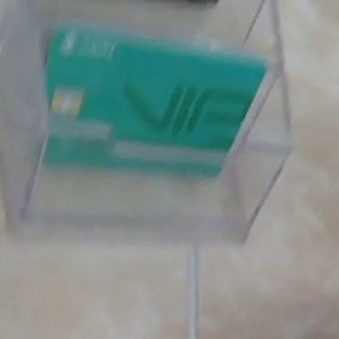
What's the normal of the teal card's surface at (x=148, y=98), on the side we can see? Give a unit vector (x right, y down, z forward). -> (0.33, 0.62, -0.72)
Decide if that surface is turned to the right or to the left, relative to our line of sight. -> Right.
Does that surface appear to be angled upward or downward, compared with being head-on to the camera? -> Down.
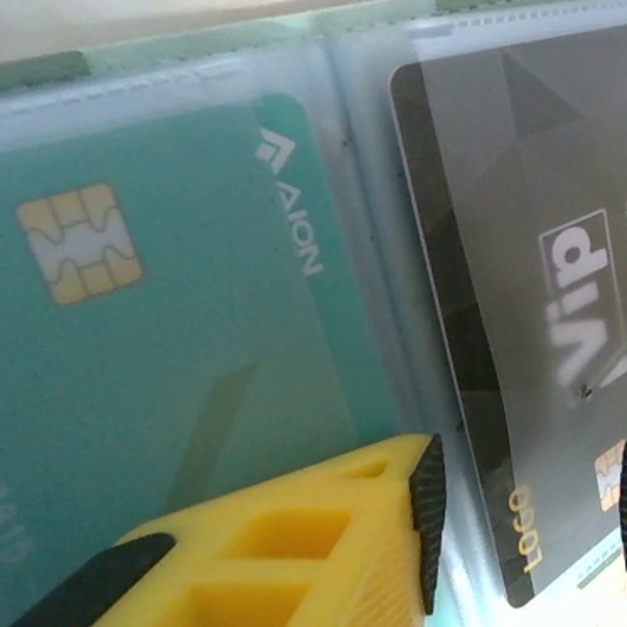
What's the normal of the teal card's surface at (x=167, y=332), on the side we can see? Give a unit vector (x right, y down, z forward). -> (0.30, 0.20, -0.93)
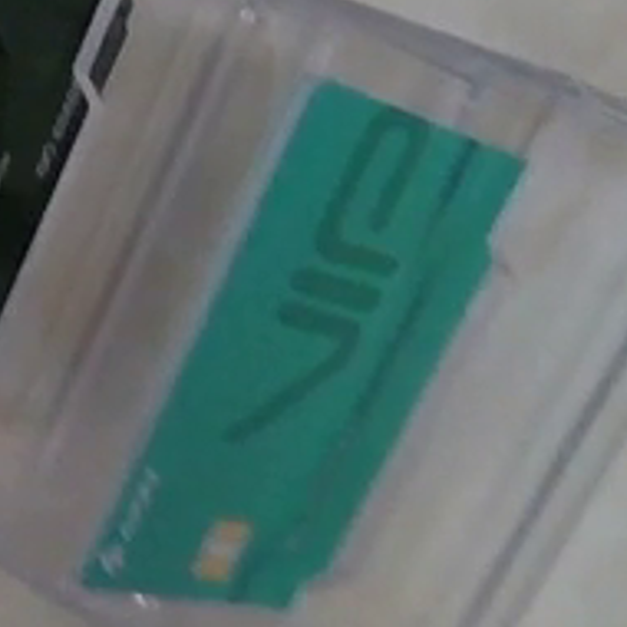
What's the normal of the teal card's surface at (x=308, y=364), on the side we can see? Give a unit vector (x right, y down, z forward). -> (0.64, 0.40, -0.66)
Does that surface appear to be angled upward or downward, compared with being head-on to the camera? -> Down.
